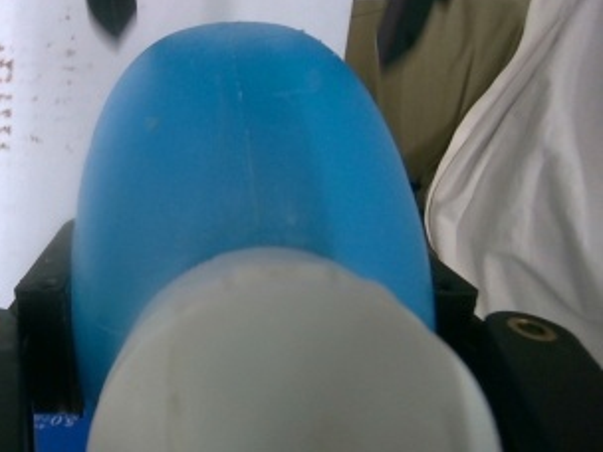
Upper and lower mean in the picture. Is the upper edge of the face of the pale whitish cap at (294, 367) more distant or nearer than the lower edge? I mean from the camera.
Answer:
more distant
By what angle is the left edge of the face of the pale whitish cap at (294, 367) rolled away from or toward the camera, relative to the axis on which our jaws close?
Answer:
0°
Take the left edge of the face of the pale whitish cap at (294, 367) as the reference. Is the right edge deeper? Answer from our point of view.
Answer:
yes
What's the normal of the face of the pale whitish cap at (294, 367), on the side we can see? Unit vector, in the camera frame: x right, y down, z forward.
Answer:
(0.22, -0.50, -0.84)
